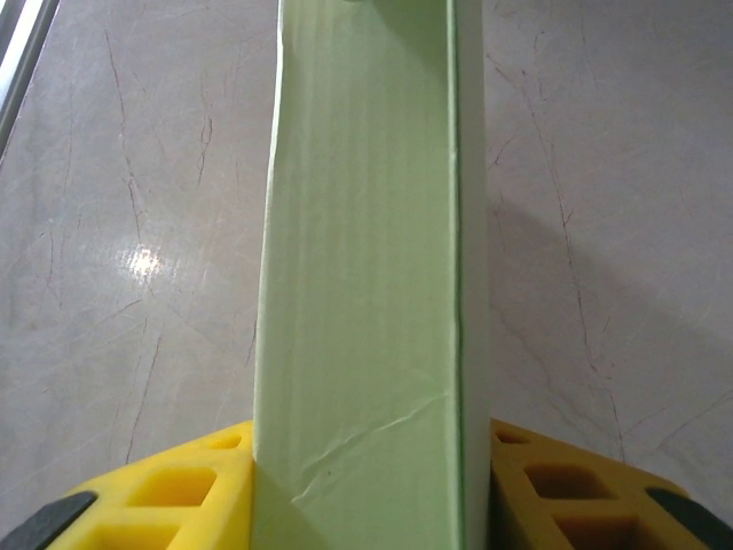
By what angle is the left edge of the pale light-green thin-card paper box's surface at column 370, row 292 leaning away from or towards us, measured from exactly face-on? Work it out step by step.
Normal (right, down, forward): [-0.08, -0.22, -0.97]
Result: 4 degrees away
